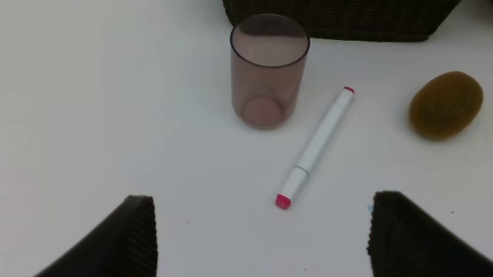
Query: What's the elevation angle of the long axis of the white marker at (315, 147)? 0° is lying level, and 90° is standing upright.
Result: 1 degree
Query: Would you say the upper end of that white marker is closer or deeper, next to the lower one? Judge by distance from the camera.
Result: deeper
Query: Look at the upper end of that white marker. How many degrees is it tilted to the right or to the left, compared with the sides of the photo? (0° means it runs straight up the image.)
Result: to the right by 30 degrees
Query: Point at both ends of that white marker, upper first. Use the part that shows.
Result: (350, 88) and (280, 207)
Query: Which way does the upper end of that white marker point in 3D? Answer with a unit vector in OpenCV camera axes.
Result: (0.51, -0.70, 0.50)
